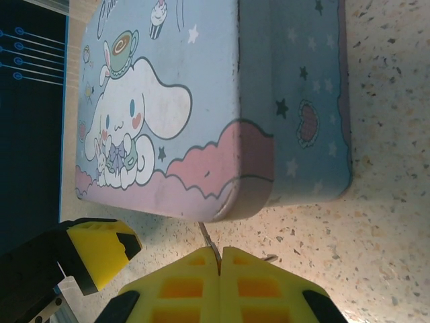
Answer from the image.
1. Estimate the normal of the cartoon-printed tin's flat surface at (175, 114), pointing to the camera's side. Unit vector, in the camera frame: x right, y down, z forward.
x=-0.76, y=-0.03, z=-0.65
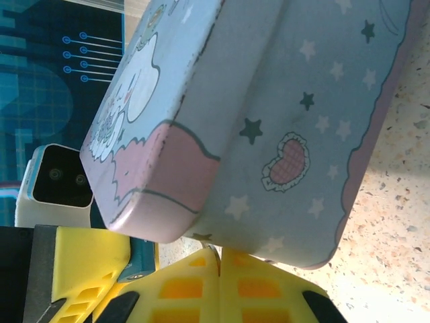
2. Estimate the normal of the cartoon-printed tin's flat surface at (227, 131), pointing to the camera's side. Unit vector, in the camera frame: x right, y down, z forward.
x=0.41, y=0.22, z=-0.89
